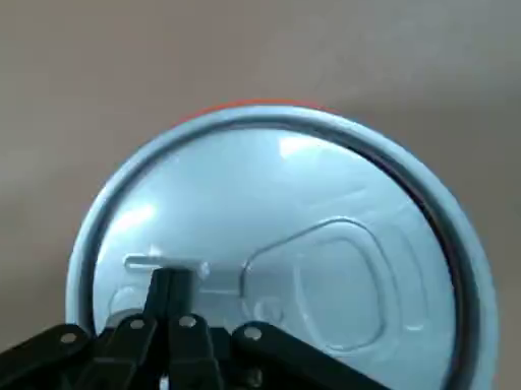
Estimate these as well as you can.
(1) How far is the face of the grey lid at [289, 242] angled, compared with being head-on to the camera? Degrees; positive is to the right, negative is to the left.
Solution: 6
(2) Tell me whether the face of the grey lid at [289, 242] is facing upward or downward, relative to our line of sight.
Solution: Downward
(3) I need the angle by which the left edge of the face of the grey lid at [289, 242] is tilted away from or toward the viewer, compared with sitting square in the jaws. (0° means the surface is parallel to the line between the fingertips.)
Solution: 7 deg away from the viewer
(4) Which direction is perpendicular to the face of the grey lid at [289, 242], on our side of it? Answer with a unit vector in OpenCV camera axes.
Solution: [0.04, 0.08, -1.00]
